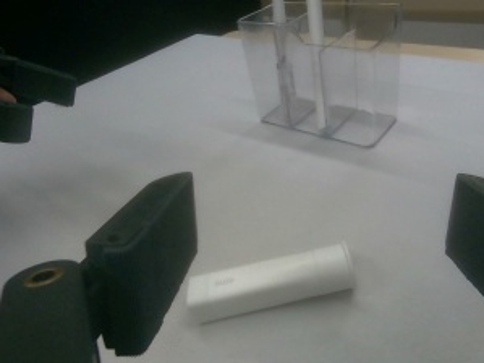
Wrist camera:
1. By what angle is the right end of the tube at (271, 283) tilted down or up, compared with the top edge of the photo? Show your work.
Ends: right (352, 265); left (186, 303)
Result: up by 13°
